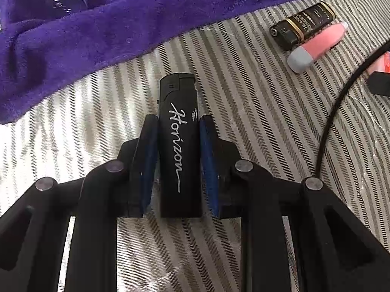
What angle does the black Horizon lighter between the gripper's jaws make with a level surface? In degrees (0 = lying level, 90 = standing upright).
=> 5°
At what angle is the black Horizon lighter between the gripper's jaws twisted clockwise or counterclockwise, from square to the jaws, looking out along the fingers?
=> 3° counterclockwise
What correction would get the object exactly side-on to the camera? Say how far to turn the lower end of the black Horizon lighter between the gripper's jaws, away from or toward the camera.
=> turn it 7° away from the camera
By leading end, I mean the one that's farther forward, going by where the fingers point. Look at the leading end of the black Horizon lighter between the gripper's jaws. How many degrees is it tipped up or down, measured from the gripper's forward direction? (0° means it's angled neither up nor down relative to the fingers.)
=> 48° up
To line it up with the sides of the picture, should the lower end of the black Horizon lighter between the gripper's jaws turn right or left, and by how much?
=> turn it 3° left
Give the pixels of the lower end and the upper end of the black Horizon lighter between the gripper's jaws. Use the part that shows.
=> (183, 217) and (176, 73)
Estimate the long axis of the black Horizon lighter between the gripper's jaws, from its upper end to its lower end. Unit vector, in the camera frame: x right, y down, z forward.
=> (0.07, 0.99, -0.11)
